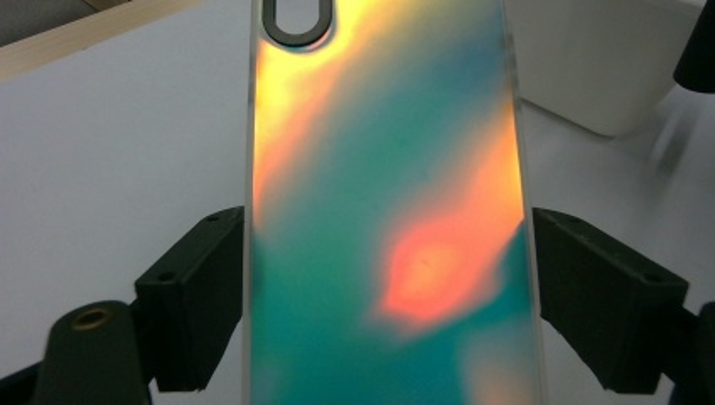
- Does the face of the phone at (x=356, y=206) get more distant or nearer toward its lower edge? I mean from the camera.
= Nearer
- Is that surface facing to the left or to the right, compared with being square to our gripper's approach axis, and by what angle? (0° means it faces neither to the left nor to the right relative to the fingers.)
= To the right by 3°
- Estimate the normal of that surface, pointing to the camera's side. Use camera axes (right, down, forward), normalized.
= x=0.04, y=-0.18, z=-0.98
